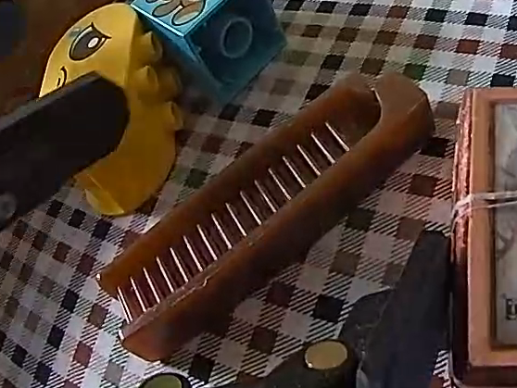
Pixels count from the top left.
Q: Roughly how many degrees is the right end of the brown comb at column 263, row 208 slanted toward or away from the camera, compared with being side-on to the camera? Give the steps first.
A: Ends: right column 417, row 82; left column 119, row 338
Axis, left to right (right, down, forward): x=0.78, y=-0.63, z=0.00
Result: Toward by 1 degree
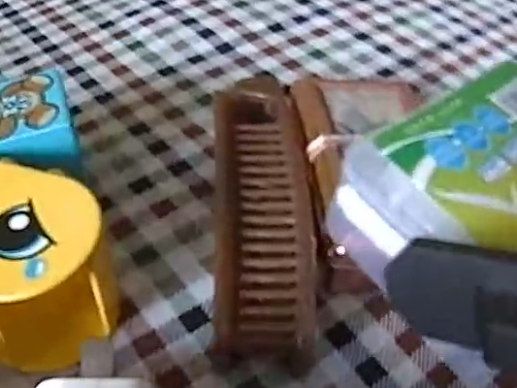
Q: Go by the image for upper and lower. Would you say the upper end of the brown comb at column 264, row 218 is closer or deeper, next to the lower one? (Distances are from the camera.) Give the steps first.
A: Ends: upper column 256, row 74; lower column 265, row 362
Axis, lower to upper (right, down, forward): x=-0.02, y=-0.70, z=0.72
Result: Deeper
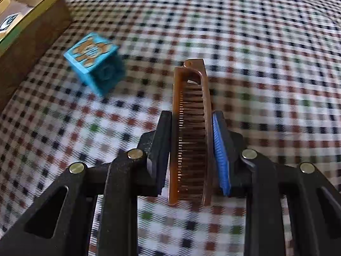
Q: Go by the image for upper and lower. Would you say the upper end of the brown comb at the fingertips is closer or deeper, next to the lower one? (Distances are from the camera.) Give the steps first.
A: Ends: upper column 191, row 58; lower column 192, row 205
Axis, lower to upper (right, down, forward): x=0.05, y=-0.94, z=0.33
Result: Deeper
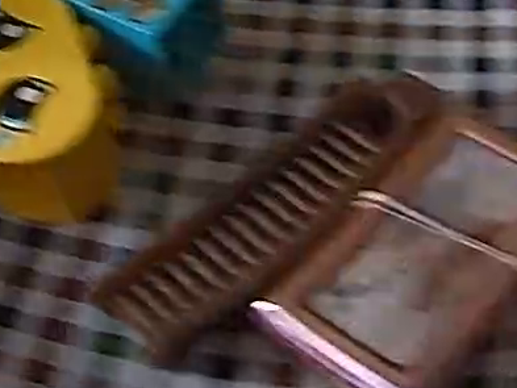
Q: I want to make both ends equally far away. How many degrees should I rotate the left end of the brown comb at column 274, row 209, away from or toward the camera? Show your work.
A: Ends: left column 123, row 334; right column 417, row 71
Axis, right to left (right, down, forward): x=-0.69, y=0.66, z=-0.30
Result: Turn it away from the camera by 18 degrees
